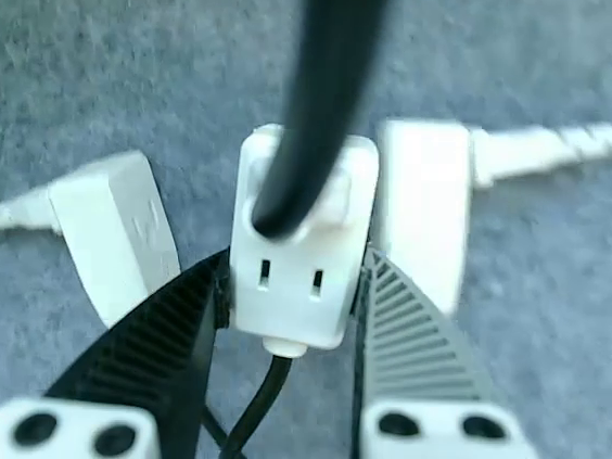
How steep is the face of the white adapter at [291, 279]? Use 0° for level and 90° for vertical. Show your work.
Normal (right, down, forward): [-0.12, 0.36, -0.92]
Up: [-0.06, 0.32, -0.95]
Result: 4°
